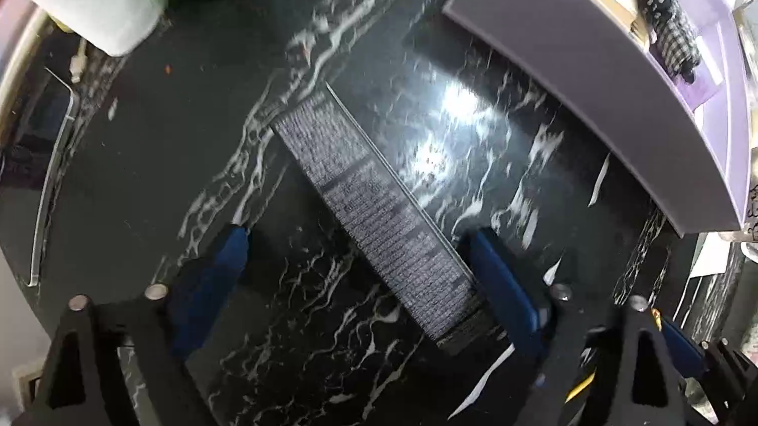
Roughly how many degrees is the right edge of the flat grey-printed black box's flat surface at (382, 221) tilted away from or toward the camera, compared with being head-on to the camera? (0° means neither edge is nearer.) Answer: Away by 5°
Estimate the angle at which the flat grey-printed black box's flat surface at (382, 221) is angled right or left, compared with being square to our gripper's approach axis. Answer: Left by 1°
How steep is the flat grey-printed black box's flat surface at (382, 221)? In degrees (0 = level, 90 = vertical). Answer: 1°
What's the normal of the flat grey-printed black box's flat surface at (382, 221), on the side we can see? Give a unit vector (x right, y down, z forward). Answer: x=0.08, y=-0.03, z=-1.00
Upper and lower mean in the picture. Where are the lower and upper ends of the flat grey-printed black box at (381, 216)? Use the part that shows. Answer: (464, 326) and (300, 103)
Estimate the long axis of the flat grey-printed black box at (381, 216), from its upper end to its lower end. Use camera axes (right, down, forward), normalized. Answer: x=0.59, y=0.81, z=0.02
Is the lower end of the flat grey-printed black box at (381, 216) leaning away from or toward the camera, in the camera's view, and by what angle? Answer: Away by 3°
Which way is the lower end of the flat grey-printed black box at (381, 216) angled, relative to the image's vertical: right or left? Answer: Right
